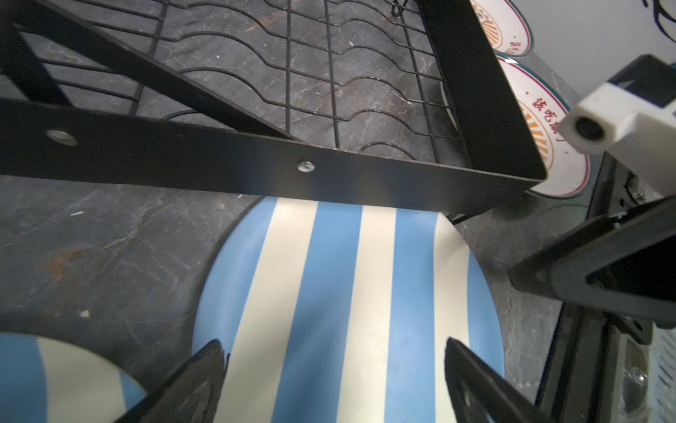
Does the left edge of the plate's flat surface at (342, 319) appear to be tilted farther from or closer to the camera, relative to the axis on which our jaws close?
closer to the camera
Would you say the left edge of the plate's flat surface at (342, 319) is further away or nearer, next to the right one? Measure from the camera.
nearer
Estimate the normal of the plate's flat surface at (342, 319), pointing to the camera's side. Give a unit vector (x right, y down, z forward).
[0.30, -0.31, -0.90]
